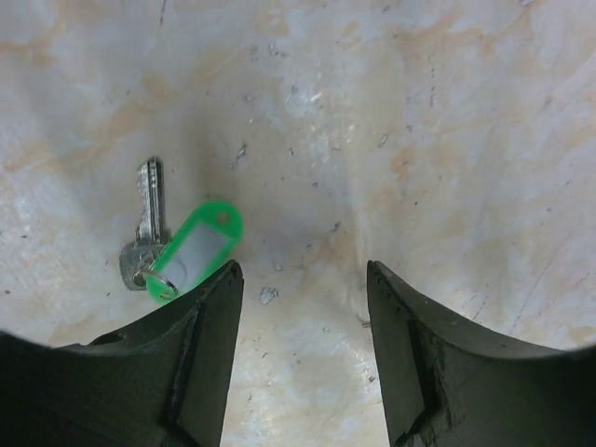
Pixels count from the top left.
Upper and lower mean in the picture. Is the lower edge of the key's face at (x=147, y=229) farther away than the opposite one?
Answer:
Yep.
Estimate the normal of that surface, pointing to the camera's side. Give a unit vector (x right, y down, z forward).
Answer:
x=0.29, y=0.36, z=-0.89
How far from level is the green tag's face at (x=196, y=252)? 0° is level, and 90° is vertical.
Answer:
12 degrees.
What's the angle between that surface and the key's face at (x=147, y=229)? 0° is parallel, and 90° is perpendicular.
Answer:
12 degrees.
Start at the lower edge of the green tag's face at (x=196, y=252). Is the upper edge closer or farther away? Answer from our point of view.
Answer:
Closer.
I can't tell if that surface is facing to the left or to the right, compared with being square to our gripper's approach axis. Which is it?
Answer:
Right.
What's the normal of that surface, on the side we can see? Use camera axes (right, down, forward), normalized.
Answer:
x=0.23, y=0.17, z=-0.96
